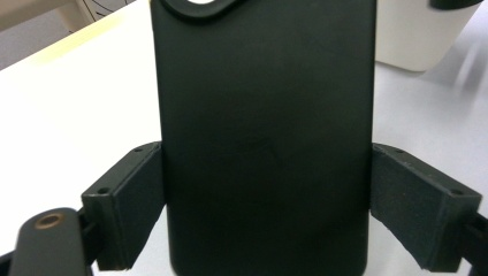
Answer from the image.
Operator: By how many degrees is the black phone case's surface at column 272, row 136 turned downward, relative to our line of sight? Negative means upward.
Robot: 2
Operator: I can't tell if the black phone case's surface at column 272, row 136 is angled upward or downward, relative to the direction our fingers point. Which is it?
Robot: up
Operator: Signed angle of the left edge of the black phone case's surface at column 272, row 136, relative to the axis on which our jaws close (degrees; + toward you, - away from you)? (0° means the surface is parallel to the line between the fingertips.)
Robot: -1
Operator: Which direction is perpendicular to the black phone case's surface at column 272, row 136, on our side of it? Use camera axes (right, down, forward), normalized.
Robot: x=-0.02, y=0.05, z=-1.00
